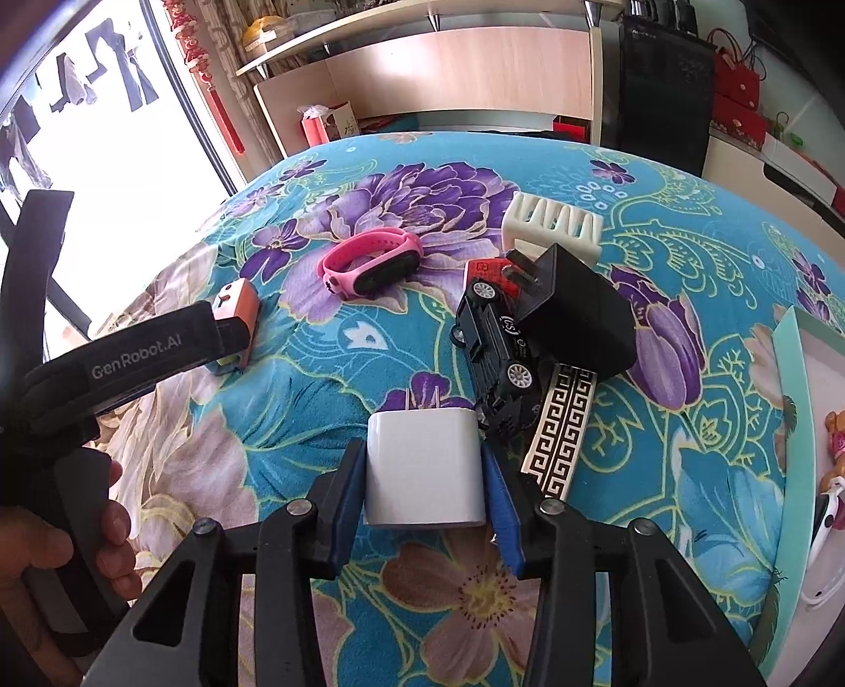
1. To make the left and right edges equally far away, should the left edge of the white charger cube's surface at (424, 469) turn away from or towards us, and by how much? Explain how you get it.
Normal (right, down, forward): x=-0.15, y=-0.59, z=-0.79
Result: Turn it 8° towards us.
